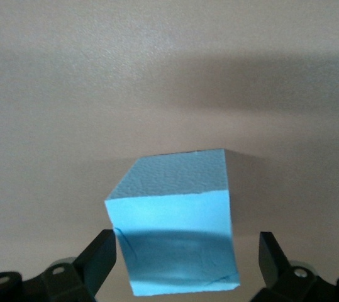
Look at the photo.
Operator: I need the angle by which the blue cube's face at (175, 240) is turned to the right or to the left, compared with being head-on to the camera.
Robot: 9 degrees left
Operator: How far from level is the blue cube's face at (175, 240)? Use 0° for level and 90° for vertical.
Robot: 2 degrees
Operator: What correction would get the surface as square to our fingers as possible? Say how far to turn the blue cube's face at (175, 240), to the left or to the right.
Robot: Turn it 2 degrees right
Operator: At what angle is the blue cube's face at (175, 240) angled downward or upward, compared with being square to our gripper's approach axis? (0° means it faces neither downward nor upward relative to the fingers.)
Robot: 11 degrees down
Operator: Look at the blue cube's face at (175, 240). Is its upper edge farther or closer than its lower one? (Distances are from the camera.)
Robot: Closer
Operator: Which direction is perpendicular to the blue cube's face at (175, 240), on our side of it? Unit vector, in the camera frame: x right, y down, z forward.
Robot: (-0.16, 0.27, -0.95)
